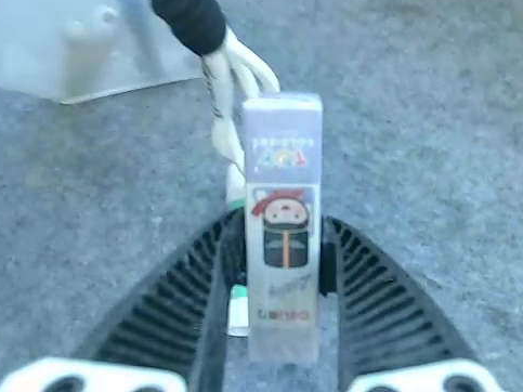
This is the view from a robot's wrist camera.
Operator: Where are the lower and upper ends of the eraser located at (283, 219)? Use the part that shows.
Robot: (283, 361) and (284, 92)
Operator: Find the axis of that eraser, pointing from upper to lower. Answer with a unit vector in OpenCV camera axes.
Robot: [0.01, 0.94, 0.35]
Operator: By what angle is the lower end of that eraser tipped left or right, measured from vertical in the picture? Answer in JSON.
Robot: {"direction": "none", "degrees": 0}
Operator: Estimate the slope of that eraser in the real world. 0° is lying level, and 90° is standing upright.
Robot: 43°
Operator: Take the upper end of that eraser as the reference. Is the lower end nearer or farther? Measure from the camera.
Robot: farther
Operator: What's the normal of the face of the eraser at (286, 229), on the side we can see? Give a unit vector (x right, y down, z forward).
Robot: [-0.14, 0.34, -0.93]
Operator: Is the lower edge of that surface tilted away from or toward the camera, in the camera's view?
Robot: away
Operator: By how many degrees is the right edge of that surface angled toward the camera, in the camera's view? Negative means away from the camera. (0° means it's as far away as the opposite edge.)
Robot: 6
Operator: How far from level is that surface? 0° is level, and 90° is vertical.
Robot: 44°
